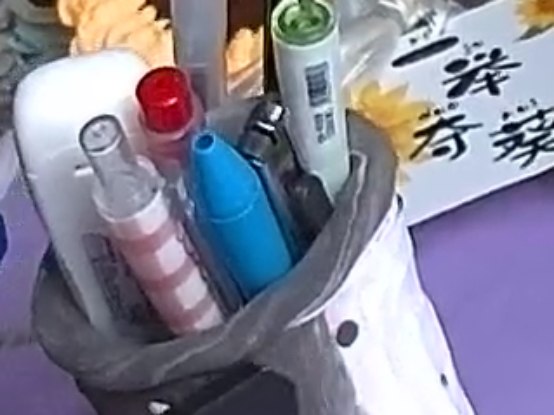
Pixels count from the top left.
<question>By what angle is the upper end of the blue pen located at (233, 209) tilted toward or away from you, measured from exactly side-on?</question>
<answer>toward by 34 degrees</answer>
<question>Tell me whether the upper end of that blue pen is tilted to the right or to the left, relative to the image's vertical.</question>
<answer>left</answer>
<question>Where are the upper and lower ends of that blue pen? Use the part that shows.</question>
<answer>(196, 133) and (271, 285)</answer>
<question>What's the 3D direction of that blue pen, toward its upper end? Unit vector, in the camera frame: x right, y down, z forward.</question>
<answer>(-0.36, -0.74, -0.57)</answer>
